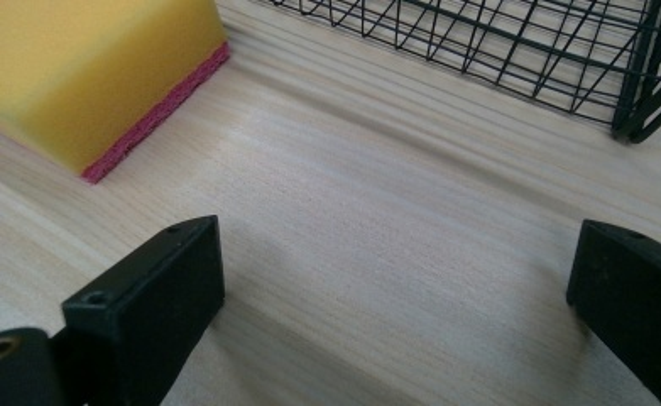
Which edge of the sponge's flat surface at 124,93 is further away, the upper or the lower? Lower
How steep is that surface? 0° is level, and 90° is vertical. 87 degrees
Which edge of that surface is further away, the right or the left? Right
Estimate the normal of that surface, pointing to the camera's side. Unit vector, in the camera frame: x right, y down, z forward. x=0.83, y=0.43, z=-0.35
